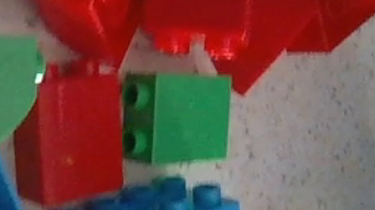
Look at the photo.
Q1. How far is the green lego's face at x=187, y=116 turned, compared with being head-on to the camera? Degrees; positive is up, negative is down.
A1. -7

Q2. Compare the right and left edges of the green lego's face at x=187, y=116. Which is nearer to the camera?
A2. The left edge

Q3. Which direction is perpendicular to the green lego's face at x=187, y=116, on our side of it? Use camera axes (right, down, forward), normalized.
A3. x=0.71, y=0.07, z=-0.70

